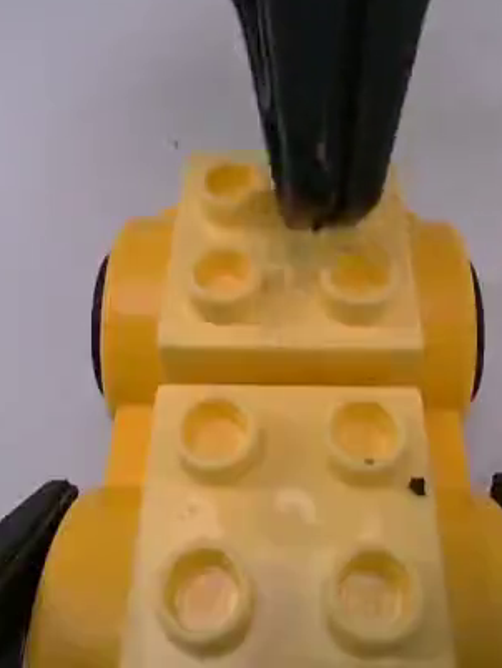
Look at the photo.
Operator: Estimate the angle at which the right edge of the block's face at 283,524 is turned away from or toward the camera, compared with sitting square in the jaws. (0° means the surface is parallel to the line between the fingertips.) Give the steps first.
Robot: Normal (right, down, forward): x=-0.04, y=-0.52, z=-0.85
Line between the fingertips: x=1.00, y=-0.01, z=-0.07
Result: away from the camera by 1 deg
